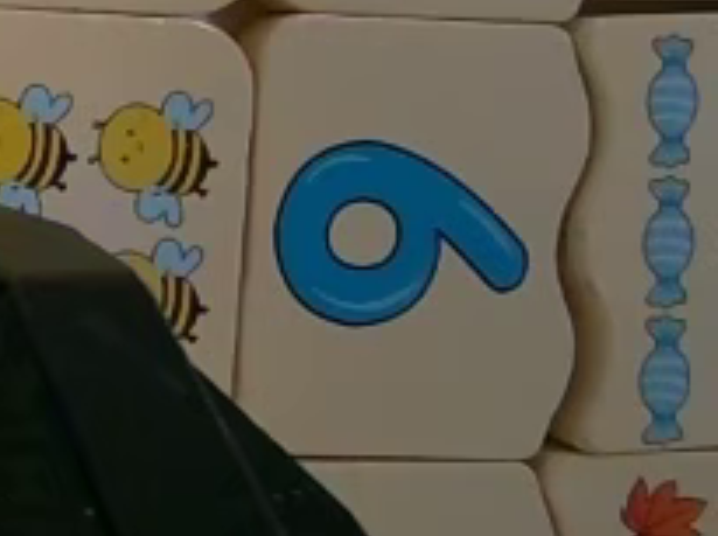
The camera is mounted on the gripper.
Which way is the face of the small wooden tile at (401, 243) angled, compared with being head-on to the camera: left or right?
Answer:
Right.
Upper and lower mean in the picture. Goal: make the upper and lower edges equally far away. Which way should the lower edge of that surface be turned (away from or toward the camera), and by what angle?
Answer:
Turn it toward the camera by 9°.
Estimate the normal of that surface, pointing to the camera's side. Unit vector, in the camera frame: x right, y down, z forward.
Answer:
(0.52, 0.15, -0.84)
